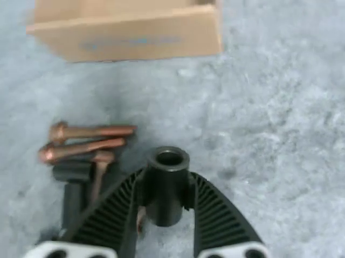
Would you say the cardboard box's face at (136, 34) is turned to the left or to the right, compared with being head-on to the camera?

left

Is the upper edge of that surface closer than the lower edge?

yes

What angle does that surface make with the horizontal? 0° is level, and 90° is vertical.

90 degrees

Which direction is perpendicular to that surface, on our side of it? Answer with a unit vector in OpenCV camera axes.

(-0.07, 0.96, -0.26)

